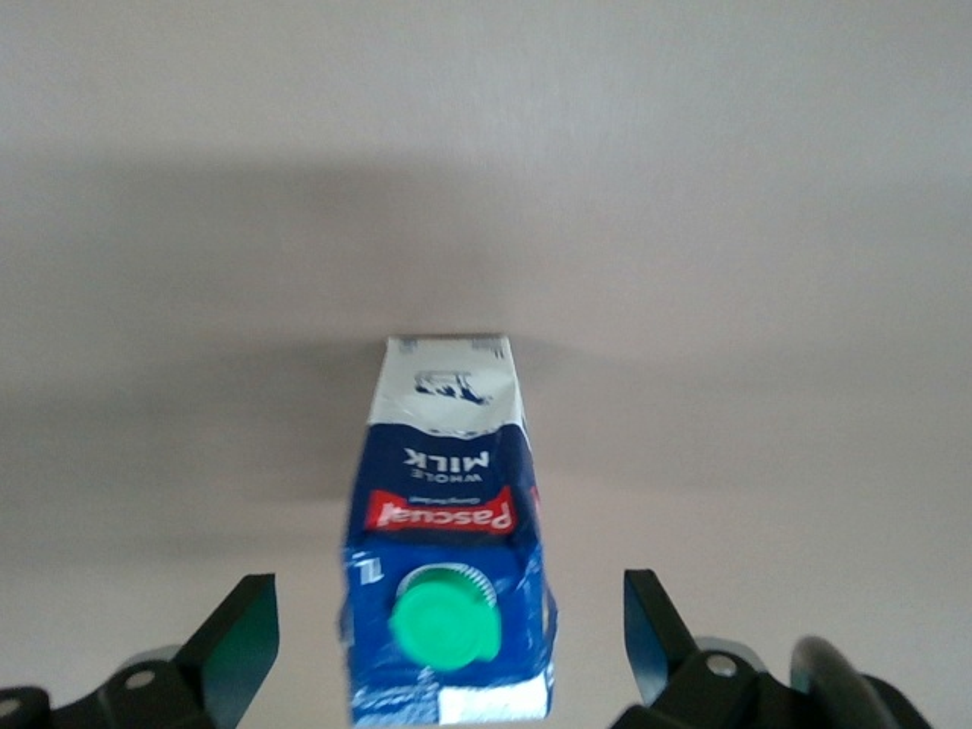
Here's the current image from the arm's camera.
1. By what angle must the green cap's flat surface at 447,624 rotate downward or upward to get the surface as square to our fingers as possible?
0°
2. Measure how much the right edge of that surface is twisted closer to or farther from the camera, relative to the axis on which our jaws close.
0°
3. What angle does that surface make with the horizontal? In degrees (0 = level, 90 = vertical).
15°
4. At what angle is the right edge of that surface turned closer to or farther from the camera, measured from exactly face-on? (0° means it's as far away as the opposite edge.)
4° closer
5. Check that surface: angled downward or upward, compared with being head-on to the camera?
Down
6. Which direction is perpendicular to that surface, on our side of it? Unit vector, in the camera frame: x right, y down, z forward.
[0.00, 0.12, -0.99]
